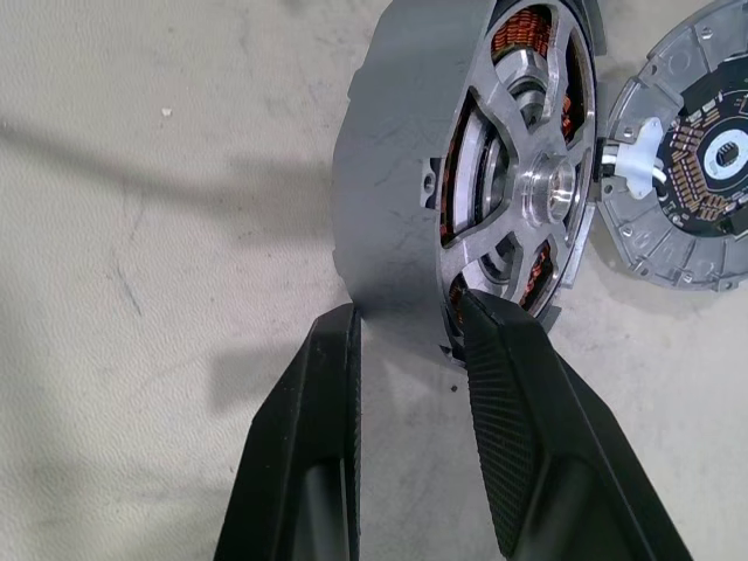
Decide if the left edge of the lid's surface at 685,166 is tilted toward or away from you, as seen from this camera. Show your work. Normal (right, down, forward): x=0.20, y=0.30, z=-0.93
Result: toward me
